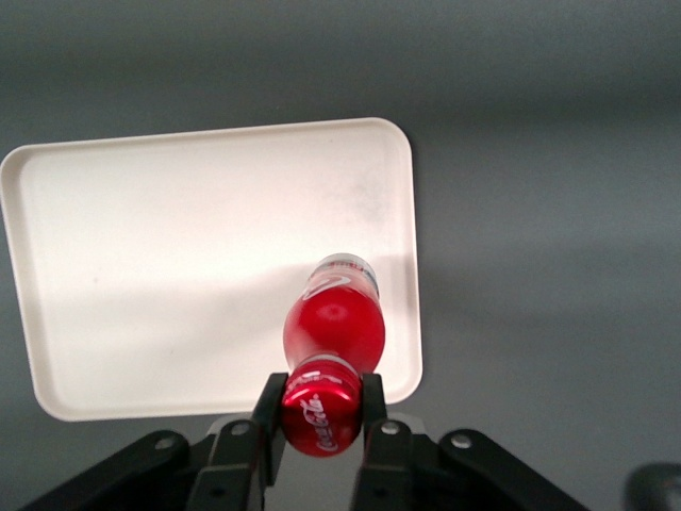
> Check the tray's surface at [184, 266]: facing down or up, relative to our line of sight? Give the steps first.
Normal (right, down, forward): [-0.02, 0.13, -0.99]
Result: down
